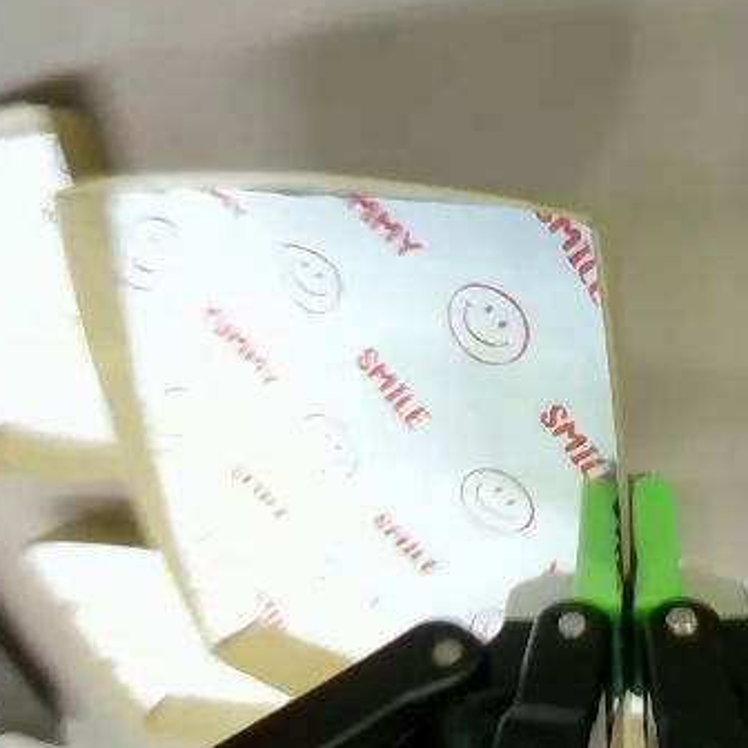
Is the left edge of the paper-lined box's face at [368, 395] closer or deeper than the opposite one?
deeper

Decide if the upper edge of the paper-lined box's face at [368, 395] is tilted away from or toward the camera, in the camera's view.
toward

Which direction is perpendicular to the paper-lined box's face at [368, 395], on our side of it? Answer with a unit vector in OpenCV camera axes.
(-0.47, 0.46, -0.76)

